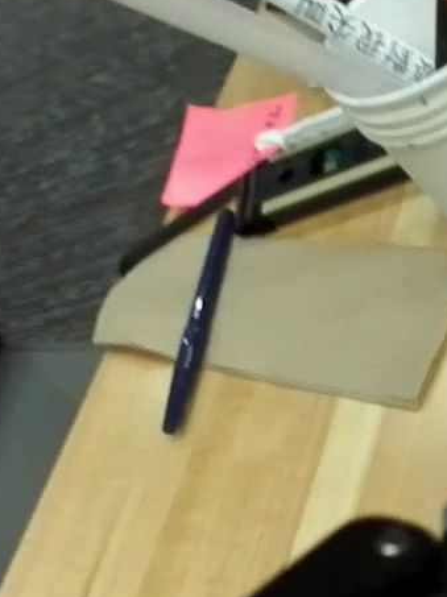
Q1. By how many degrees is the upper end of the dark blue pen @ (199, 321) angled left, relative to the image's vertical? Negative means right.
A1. -15

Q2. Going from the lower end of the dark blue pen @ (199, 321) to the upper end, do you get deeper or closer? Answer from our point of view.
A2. Deeper.

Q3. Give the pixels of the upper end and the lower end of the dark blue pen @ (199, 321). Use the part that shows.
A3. (229, 209) and (169, 434)

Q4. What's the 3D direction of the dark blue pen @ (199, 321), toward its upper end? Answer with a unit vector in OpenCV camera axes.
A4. [0.21, -0.83, 0.51]

